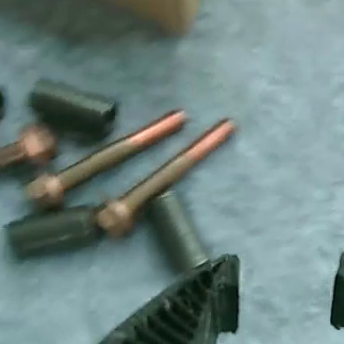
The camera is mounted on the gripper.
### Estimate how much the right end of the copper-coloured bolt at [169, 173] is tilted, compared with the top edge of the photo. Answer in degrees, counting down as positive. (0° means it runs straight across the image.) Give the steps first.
Ends: right [232, 123]; left [101, 227]
Result: -38

